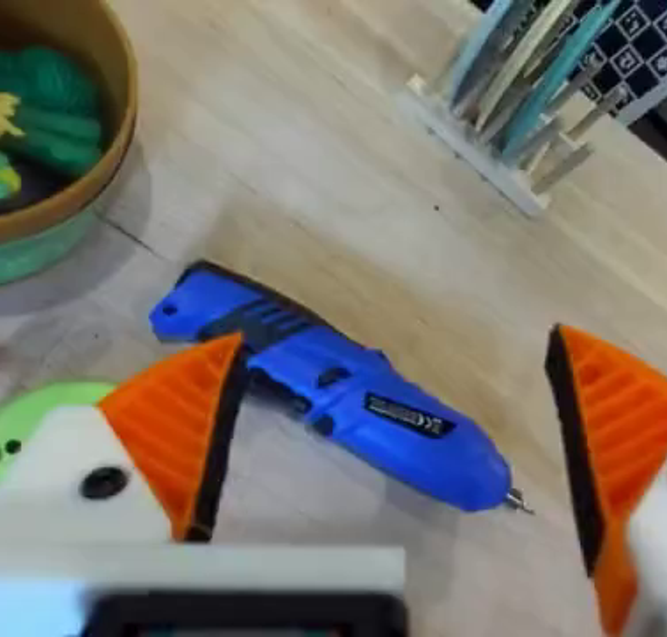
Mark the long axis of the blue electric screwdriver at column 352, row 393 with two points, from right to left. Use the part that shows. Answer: column 528, row 516 and column 180, row 273
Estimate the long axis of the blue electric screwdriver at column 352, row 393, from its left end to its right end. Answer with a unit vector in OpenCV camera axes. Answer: (0.81, 0.58, 0.07)
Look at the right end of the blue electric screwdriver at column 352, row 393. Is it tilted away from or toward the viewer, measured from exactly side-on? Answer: away from the viewer
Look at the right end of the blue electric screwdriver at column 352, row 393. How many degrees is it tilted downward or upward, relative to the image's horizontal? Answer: downward by 35°
